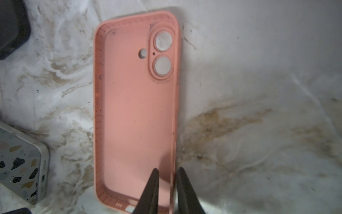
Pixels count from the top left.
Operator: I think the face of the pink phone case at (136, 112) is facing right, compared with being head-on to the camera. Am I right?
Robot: no
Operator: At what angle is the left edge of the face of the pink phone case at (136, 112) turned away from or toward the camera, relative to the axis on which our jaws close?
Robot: away by 16 deg
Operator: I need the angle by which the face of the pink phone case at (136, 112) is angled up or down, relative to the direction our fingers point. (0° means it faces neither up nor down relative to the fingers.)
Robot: up by 23 deg
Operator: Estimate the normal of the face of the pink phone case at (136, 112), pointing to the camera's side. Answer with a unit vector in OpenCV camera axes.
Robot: (-0.25, 0.07, -0.97)
